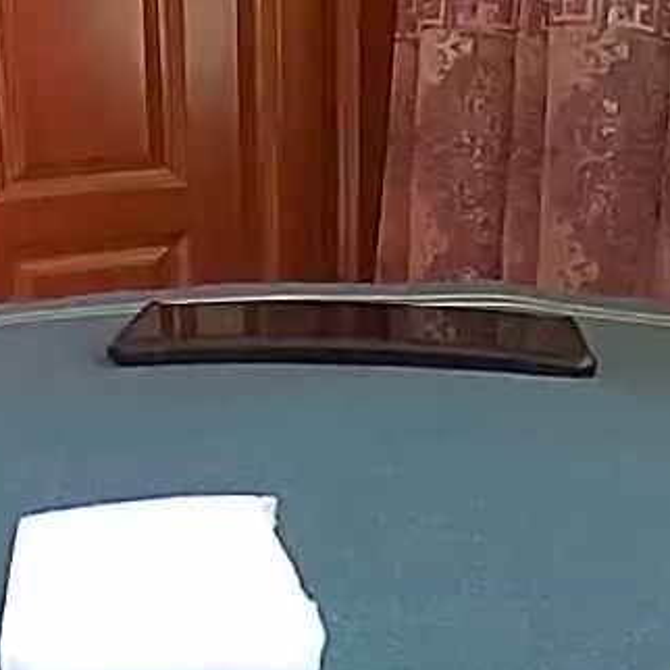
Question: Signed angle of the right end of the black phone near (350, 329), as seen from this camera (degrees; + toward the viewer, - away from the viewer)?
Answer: 4

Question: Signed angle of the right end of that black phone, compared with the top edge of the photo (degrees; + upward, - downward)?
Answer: -2

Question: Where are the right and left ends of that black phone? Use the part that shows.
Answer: (596, 348) and (104, 333)

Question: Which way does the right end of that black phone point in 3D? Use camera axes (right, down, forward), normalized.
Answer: [1.00, 0.02, -0.07]

